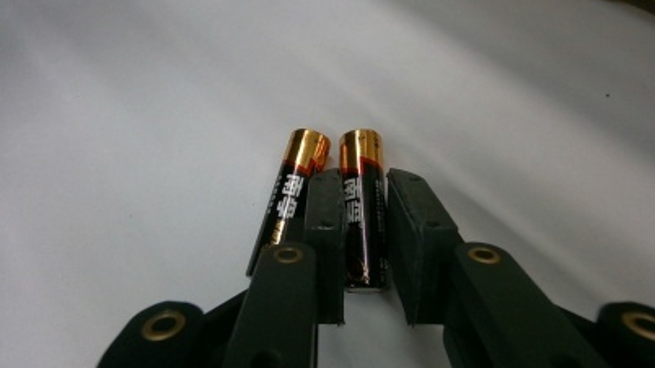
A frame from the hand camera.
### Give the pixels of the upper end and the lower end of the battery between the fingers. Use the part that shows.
(358, 129) and (370, 292)

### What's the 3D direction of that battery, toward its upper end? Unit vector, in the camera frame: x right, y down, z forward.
(-0.03, -0.91, 0.40)

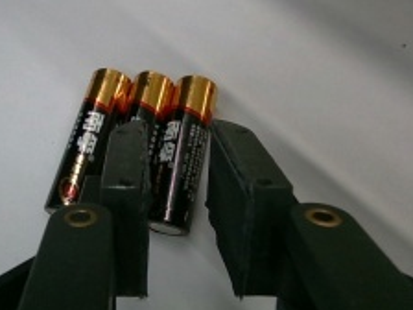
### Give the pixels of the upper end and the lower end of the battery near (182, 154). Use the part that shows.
(198, 76) and (165, 233)

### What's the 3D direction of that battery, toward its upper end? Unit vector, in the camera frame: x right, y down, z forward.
(0.17, -0.92, 0.34)

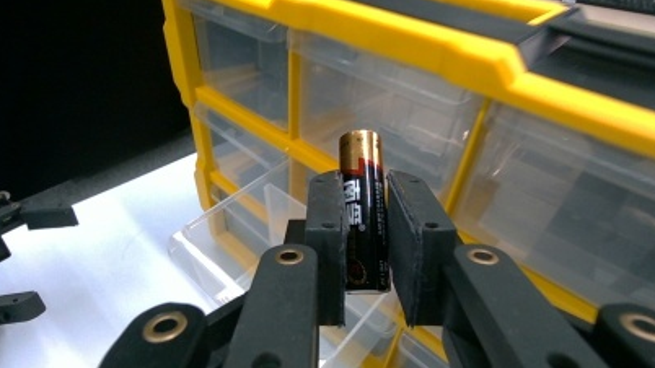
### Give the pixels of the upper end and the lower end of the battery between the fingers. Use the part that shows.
(361, 130) and (370, 292)

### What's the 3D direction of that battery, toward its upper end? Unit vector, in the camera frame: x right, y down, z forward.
(-0.03, -0.96, 0.29)

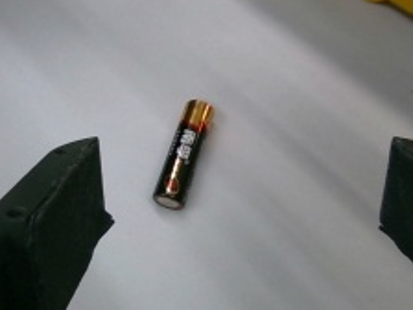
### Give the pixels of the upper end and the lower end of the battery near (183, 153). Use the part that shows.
(202, 100) and (165, 207)

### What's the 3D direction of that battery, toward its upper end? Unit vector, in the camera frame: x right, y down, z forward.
(0.28, -0.87, 0.41)

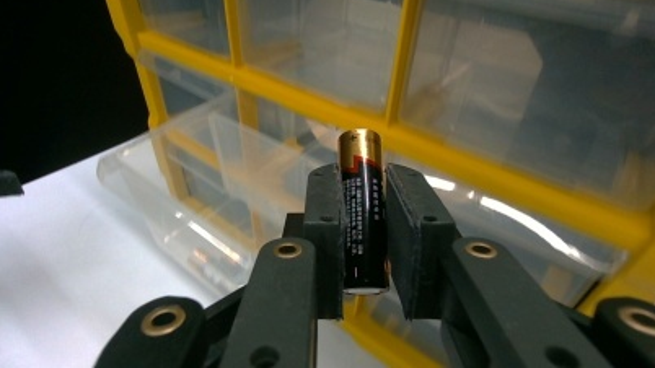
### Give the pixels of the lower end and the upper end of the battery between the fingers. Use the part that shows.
(369, 294) and (358, 129)

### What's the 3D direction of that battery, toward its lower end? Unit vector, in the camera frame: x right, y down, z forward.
(0.01, 0.87, -0.49)

